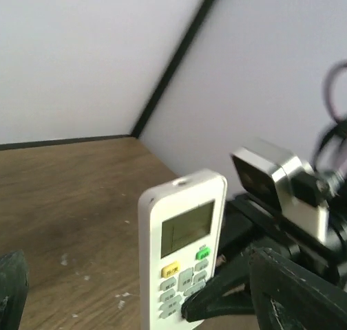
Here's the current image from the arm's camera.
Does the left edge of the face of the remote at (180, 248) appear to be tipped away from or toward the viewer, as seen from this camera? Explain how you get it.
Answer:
Normal (right, down, forward): [0.62, 0.36, -0.70]
Result: Toward the viewer.
